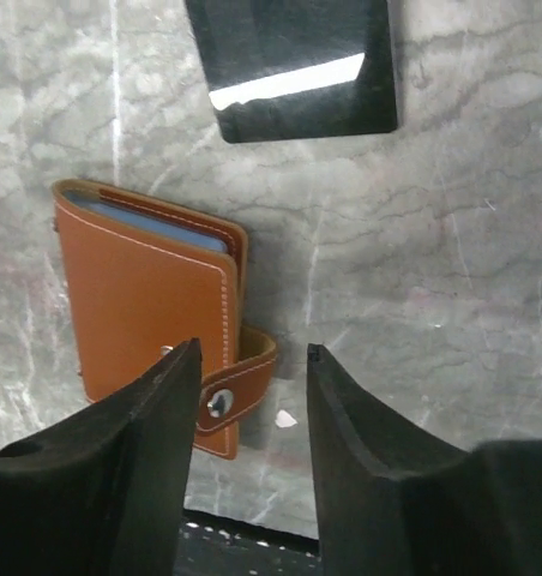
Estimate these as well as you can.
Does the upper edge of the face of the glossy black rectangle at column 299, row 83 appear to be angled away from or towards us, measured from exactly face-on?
towards us
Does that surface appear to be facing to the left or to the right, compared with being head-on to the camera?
to the left
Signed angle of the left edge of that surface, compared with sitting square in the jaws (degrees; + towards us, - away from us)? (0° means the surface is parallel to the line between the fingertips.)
-22
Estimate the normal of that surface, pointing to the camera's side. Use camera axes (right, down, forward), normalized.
x=-0.38, y=0.58, z=-0.72
